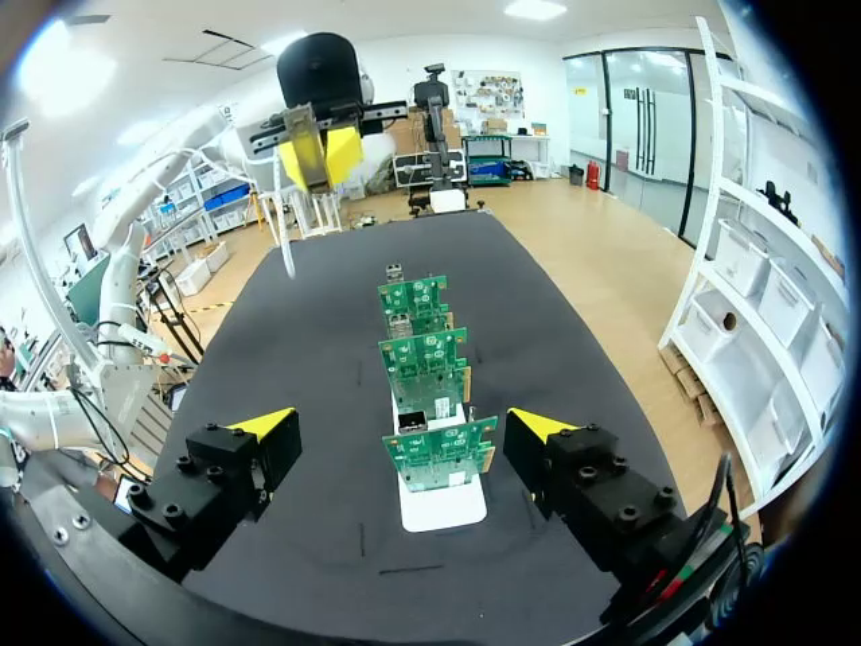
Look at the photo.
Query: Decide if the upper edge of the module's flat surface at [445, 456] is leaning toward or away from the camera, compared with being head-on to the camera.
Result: Toward the camera
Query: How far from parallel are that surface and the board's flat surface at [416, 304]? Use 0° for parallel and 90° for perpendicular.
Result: 0°
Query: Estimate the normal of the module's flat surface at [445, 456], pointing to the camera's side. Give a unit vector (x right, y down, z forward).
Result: [0.13, 0.64, -0.76]
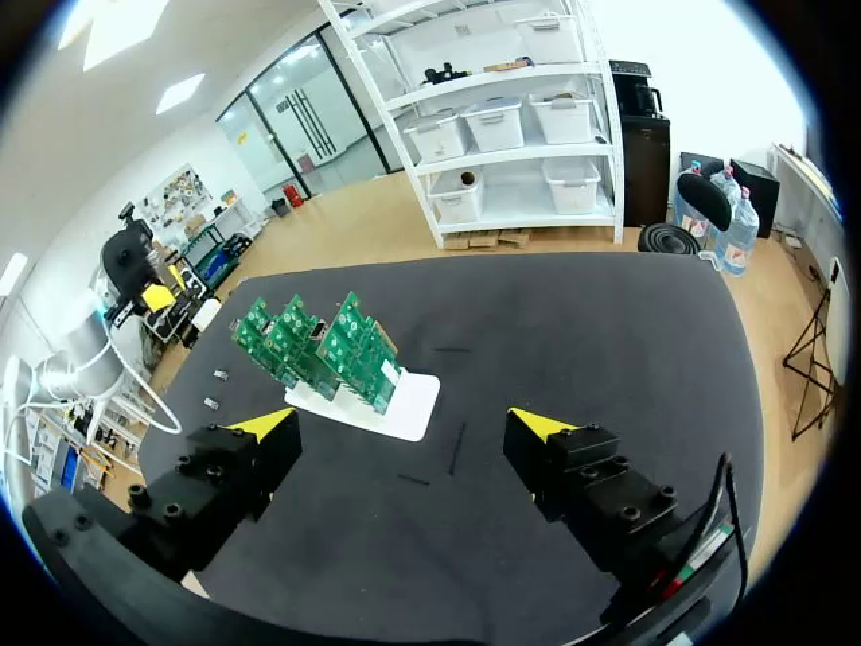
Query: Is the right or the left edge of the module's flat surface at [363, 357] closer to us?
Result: The left edge
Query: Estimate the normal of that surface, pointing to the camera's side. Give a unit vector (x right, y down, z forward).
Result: [0.91, 0.04, -0.40]
